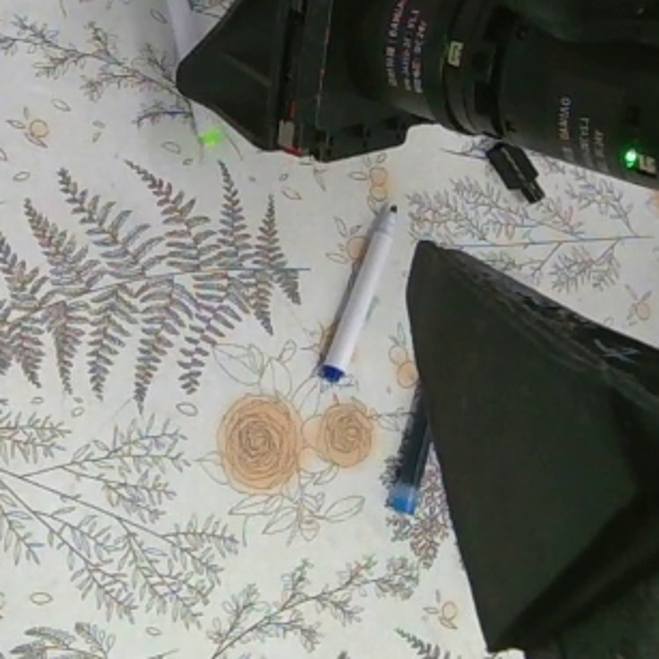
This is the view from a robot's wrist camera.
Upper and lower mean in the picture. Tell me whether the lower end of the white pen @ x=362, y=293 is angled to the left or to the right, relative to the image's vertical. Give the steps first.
Ends: lower x=330, y=382; upper x=393, y=204
Result: Left.
